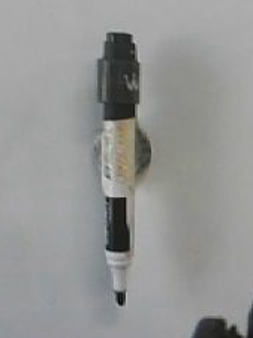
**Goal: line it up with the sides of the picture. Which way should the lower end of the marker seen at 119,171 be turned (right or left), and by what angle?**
0 degrees

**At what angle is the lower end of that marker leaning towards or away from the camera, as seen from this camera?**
9 degrees away

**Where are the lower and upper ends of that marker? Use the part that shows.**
119,305 and 118,34

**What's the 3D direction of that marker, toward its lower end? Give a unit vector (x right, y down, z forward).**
(0.00, 0.99, 0.14)

